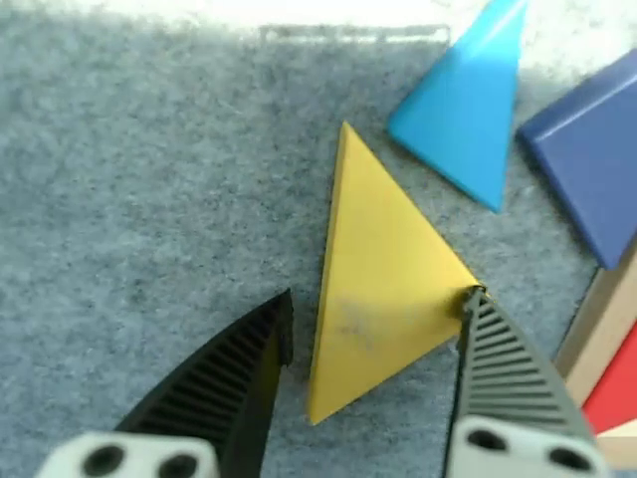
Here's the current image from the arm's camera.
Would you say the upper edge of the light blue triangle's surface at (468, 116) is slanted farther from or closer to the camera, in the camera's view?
Closer to the camera.
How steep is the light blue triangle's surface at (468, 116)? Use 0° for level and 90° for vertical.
2°.
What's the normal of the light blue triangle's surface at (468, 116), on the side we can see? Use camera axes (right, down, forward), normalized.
(0.00, 0.55, -0.83)
